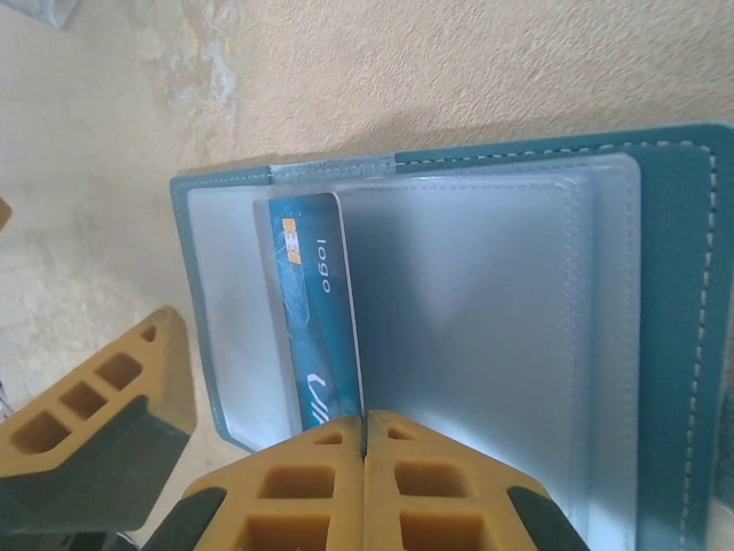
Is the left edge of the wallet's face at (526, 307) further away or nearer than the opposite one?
Further away.
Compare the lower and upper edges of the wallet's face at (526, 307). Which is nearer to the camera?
Upper.
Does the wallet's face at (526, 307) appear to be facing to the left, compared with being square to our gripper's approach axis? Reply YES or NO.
YES
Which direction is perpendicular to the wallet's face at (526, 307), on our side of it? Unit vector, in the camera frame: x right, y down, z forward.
(-0.63, 0.25, -0.73)
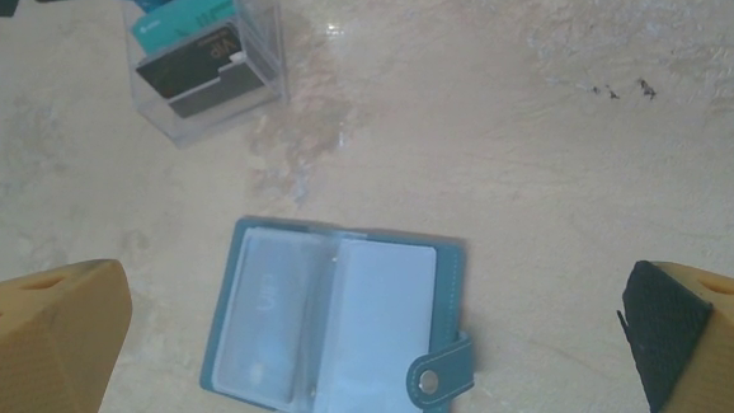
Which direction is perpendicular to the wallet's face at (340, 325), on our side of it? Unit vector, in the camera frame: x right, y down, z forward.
(-0.41, -0.15, -0.90)
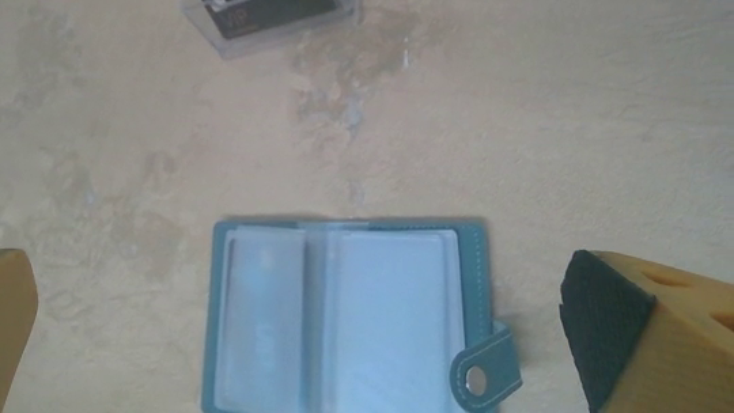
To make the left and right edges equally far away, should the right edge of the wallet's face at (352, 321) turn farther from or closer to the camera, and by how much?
Turn it 26 deg farther from the camera.
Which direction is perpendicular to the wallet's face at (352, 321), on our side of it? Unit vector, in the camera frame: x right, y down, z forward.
(-0.41, -0.07, -0.91)
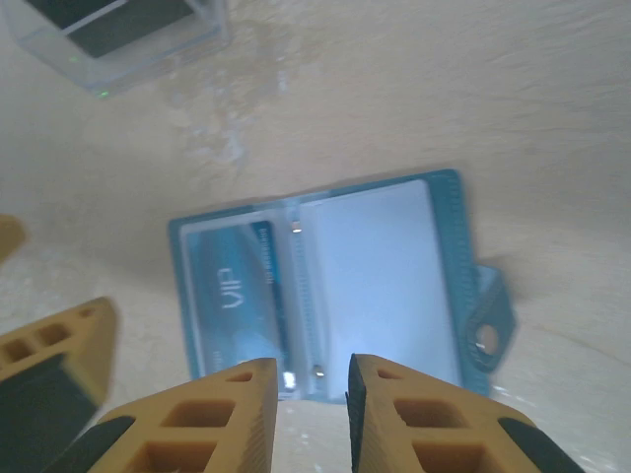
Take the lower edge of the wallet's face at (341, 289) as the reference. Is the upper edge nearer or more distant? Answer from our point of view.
Nearer.
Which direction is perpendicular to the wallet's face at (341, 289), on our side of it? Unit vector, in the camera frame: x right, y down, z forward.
(-0.35, 0.07, -0.94)
